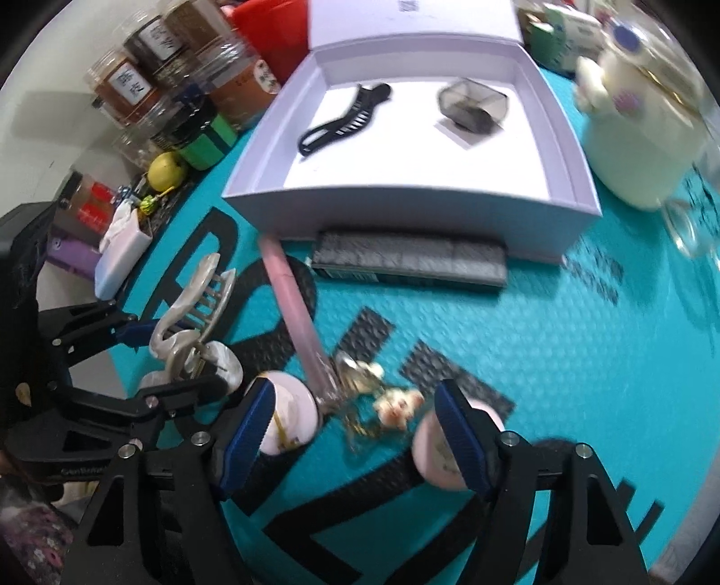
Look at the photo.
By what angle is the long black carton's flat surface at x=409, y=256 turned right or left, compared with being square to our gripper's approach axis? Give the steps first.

Normal (right, down, forward): [-0.25, -0.28, -0.93]
Fingers: [-0.02, -0.20, 0.98]
Result: Left by 18 deg

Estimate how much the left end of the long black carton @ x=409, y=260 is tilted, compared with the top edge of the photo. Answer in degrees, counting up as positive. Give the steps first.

Ends: left x=309, y=254; right x=507, y=271
Result: 5

